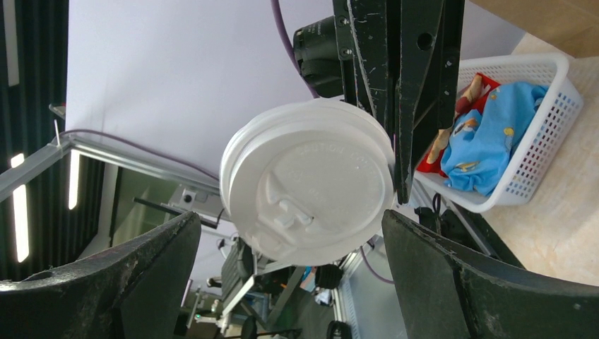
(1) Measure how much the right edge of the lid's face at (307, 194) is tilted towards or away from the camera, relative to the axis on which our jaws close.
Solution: Away by 4°
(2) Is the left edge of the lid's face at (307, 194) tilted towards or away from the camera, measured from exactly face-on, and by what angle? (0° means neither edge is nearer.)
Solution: Towards by 6°
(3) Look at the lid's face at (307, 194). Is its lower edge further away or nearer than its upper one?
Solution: Further away
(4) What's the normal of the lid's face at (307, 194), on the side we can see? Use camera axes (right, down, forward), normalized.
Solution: [0.07, 0.43, -0.90]
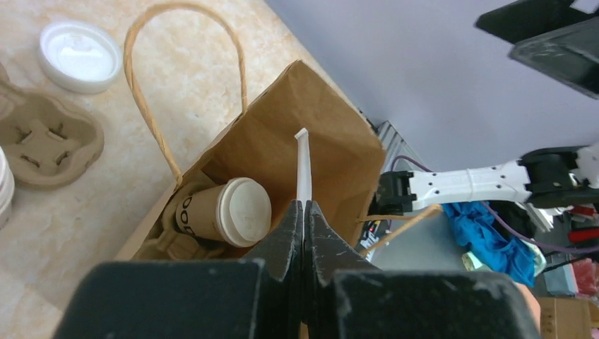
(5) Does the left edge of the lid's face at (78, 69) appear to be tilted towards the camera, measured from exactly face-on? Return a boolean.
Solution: True
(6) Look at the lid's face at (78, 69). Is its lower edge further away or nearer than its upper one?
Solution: Nearer
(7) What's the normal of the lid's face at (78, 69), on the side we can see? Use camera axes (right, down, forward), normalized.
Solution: [0.70, -0.27, -0.67]
